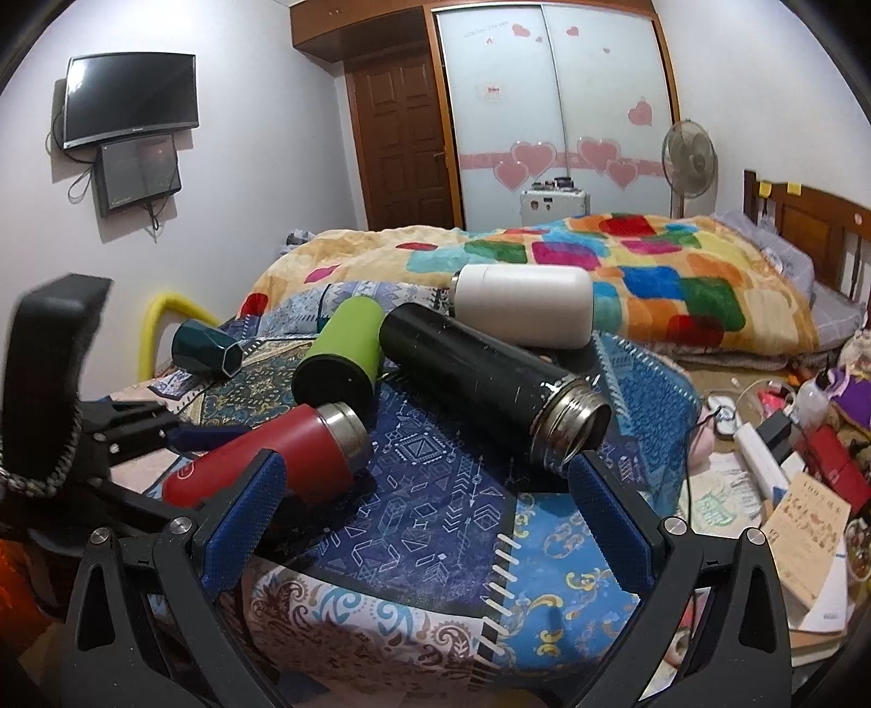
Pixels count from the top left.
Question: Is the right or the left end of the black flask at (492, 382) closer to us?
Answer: The right end.

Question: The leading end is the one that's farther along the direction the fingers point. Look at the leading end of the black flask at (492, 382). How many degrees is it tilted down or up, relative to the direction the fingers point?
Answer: 12° up.

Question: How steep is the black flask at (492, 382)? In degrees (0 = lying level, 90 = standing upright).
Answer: 1°.

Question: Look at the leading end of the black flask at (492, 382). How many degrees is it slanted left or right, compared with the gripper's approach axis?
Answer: 33° left.

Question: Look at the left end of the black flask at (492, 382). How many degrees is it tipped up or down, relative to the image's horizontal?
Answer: 33° up.

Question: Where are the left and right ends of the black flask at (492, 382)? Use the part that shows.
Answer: (387, 315) and (595, 450)

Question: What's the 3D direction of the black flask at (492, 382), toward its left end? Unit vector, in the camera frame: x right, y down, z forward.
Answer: (-0.55, -0.37, 0.74)

